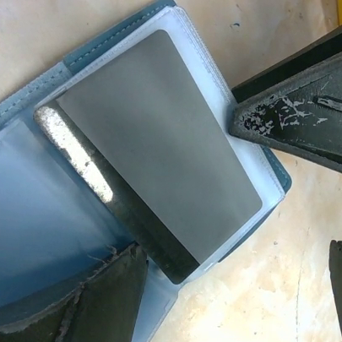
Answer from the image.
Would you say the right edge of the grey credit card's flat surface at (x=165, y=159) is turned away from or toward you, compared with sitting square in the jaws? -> Away
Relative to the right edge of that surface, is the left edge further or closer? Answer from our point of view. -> Closer
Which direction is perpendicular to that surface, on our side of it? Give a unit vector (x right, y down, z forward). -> x=0.42, y=0.15, z=-0.89
